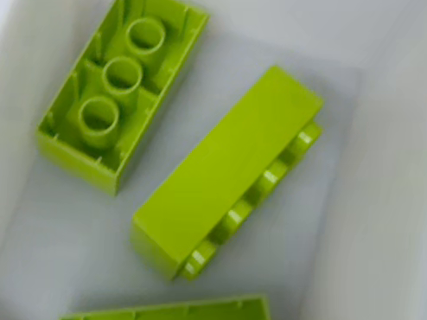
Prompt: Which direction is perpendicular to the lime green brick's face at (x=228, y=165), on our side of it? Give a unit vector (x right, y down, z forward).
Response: [0.13, -0.36, -0.92]

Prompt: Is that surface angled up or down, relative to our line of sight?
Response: Up

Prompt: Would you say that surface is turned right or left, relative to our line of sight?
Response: Right

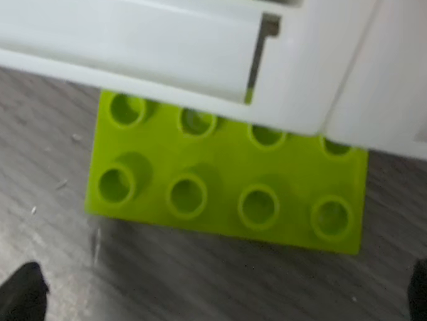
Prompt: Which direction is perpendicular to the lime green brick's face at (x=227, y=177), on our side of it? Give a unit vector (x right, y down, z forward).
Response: [-0.10, 0.21, -0.97]

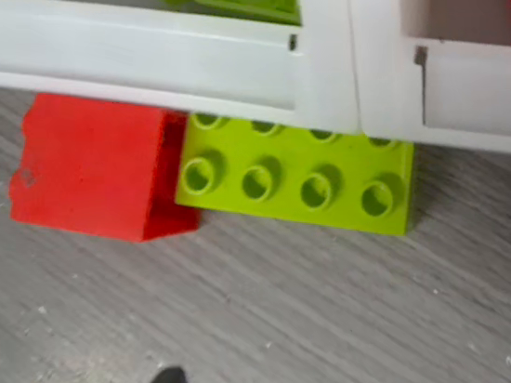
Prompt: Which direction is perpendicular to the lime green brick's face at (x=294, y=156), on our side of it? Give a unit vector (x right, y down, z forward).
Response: [-0.36, 0.06, -0.93]

